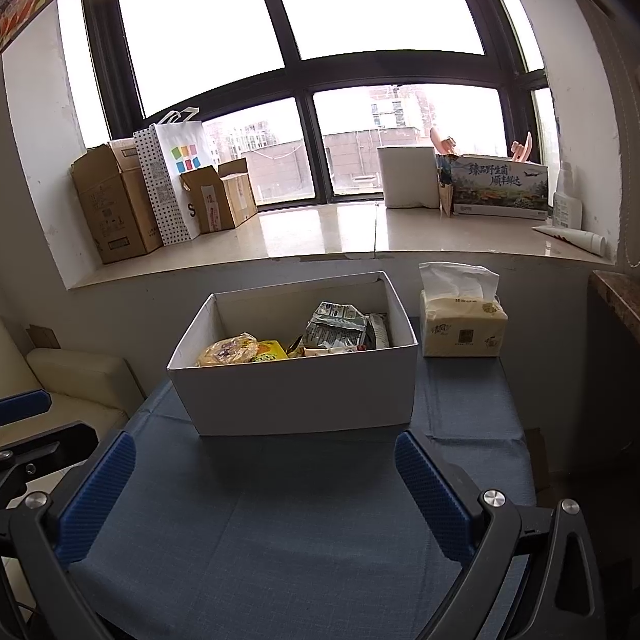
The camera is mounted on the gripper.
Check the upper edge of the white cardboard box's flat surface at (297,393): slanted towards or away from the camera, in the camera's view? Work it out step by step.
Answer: Normal (right, down, forward): [0.02, 0.50, -0.87]
Result: Towards.
